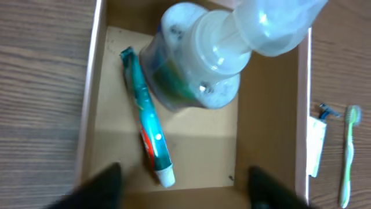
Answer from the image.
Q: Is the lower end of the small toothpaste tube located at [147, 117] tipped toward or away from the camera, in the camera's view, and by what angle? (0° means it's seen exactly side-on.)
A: toward by 3 degrees
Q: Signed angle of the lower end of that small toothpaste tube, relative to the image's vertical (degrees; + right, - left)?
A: 17
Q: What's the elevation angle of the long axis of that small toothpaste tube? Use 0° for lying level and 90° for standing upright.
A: 6 degrees
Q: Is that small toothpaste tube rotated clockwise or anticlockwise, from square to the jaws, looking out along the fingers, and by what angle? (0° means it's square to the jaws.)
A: anticlockwise by 20 degrees
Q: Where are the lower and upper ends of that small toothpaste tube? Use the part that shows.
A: [169, 186] and [126, 47]
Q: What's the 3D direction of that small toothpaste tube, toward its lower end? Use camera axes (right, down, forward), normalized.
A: [0.30, 0.95, -0.05]
